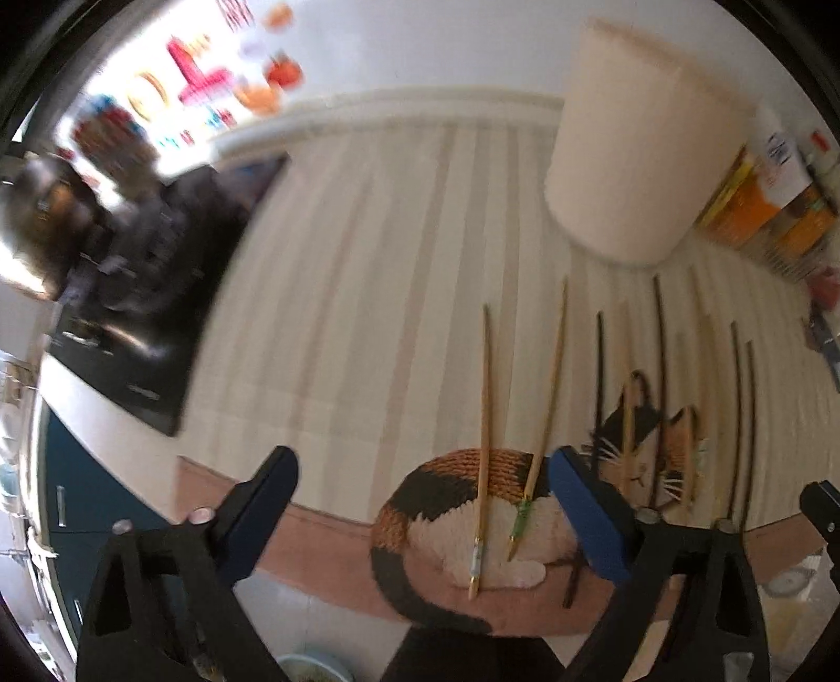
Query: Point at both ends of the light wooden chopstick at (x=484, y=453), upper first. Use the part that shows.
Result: (x=486, y=304) and (x=473, y=599)
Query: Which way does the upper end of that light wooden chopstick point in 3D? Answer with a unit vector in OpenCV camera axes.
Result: (0.07, -0.94, 0.35)
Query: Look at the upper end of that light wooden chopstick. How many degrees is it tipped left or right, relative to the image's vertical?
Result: Right by 3°.
